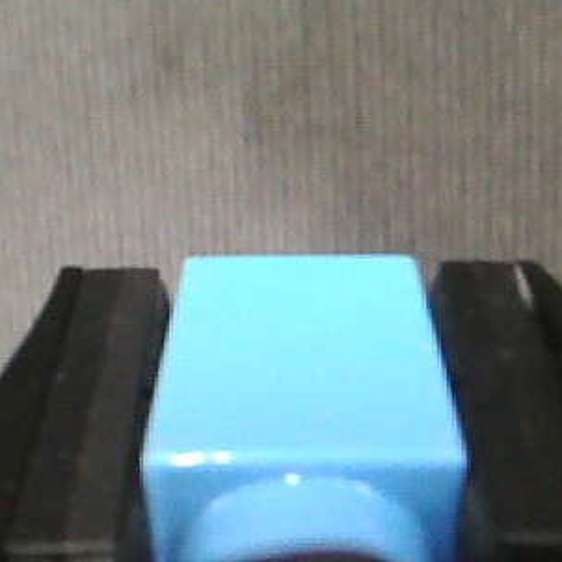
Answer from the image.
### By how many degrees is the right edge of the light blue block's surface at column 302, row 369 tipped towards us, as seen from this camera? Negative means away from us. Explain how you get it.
Normal (right, down, forward): x=0.01, y=-0.84, z=-0.54
Result: -2

